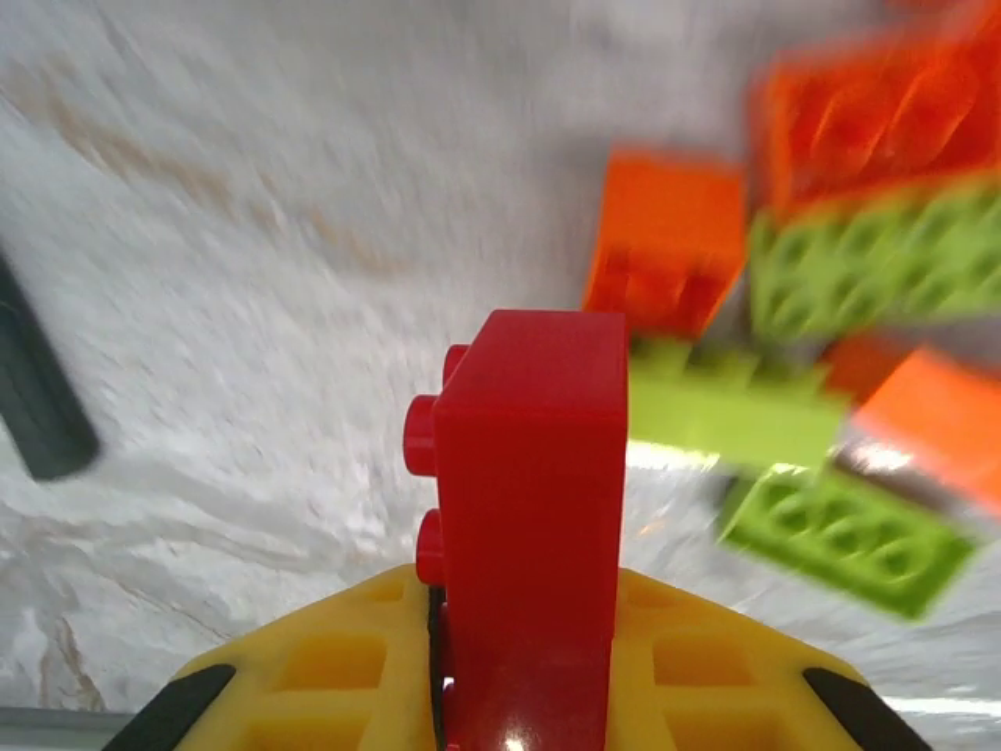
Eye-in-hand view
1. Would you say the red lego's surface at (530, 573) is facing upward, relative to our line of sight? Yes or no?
no
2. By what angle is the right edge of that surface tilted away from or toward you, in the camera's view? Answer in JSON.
{"direction": "toward", "degrees": 7}
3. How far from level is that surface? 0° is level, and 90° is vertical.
4 degrees
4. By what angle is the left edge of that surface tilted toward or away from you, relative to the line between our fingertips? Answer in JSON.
{"direction": "away", "degrees": 7}
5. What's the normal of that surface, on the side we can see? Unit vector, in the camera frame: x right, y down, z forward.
x=-0.14, y=0.37, z=-0.92
